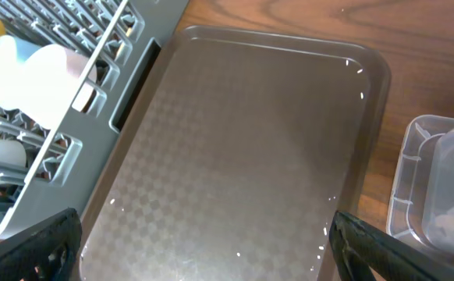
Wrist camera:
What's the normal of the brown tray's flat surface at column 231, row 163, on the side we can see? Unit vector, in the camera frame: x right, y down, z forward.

[-0.21, -0.31, -0.93]

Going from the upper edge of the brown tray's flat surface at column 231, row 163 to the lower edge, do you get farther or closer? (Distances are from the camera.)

Closer

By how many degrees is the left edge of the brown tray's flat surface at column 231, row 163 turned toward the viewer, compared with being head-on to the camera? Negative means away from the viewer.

-12

